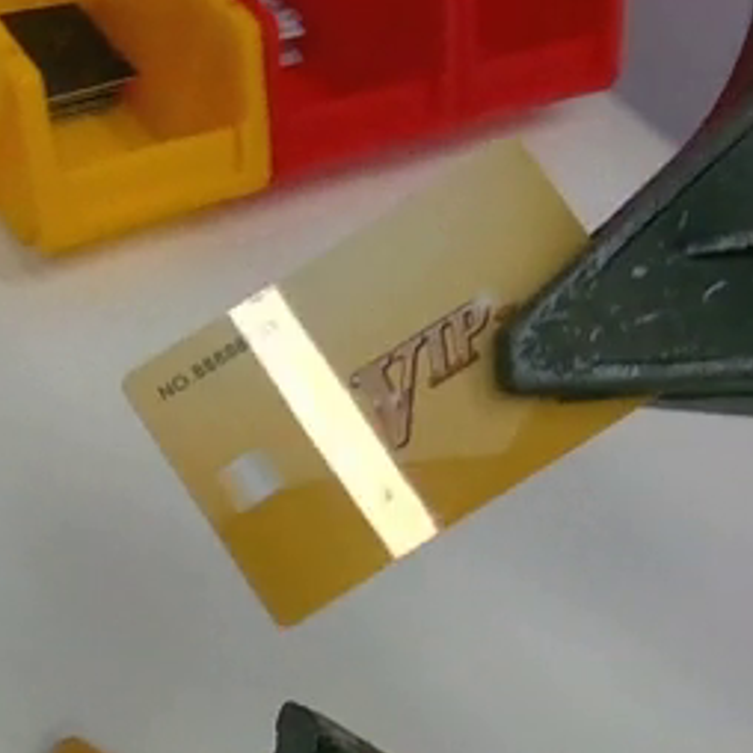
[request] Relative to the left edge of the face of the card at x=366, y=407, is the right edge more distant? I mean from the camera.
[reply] Yep
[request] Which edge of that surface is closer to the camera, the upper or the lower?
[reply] The lower edge
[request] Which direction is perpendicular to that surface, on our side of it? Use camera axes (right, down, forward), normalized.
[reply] x=0.23, y=-0.25, z=-0.94
